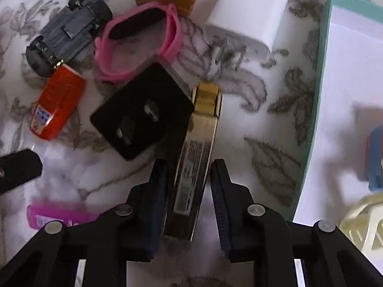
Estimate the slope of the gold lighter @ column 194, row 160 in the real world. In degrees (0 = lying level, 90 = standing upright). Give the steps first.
Ends: upper column 212, row 83; lower column 174, row 237
Axis, lower to upper (right, down, forward): (0.23, -0.96, 0.12)
Up: (-0.17, -0.12, -0.98)
Result: 2 deg

